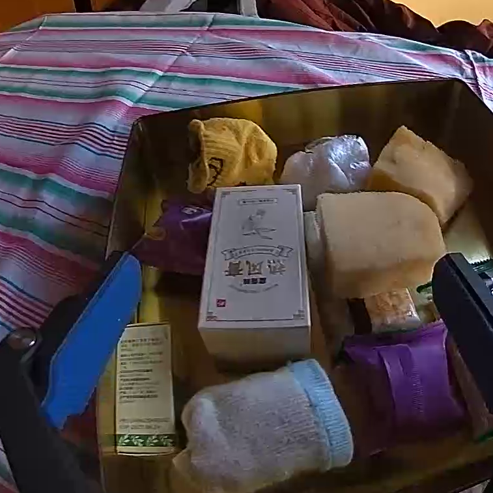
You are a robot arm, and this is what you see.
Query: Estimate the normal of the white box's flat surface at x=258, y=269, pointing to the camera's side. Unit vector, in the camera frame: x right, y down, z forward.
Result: (-0.12, -0.62, -0.77)
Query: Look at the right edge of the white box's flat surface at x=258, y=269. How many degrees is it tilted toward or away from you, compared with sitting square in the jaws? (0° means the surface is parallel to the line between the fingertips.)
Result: 4° toward.
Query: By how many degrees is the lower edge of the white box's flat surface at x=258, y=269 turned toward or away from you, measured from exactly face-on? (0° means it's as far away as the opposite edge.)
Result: 35° toward.
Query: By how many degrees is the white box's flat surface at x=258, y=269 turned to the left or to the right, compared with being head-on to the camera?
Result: 7° left.
